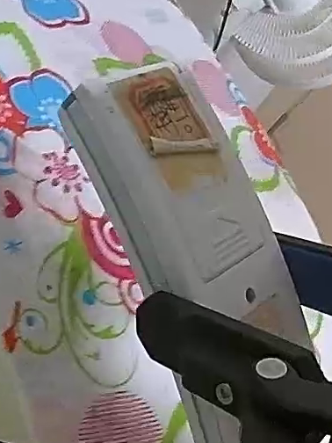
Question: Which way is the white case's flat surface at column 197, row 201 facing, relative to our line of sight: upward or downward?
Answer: up

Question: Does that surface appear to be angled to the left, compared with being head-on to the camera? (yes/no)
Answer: no

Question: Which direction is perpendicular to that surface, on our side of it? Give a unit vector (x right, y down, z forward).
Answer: (0.58, -0.29, -0.77)

